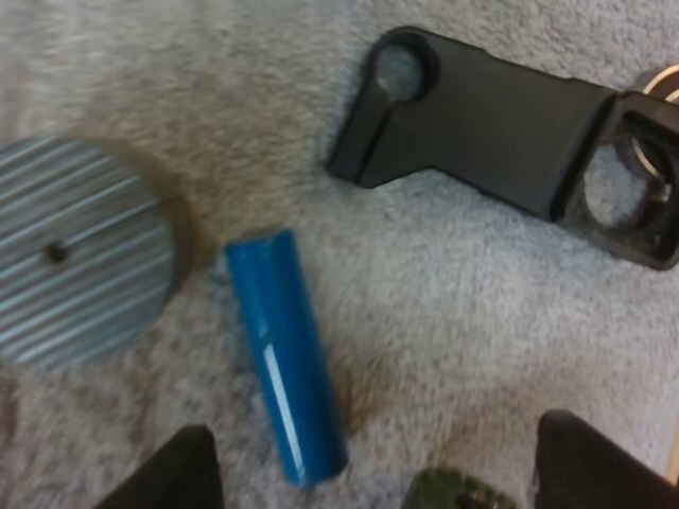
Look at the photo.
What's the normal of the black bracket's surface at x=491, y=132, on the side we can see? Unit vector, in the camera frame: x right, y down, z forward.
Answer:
(0.01, 0.10, -0.99)
